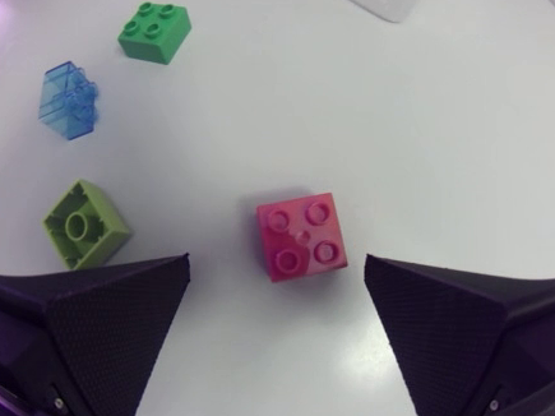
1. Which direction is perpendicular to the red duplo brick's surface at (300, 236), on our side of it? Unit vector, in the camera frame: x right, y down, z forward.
(0.06, -0.14, -0.99)
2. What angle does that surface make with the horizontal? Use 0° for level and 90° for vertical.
1°.
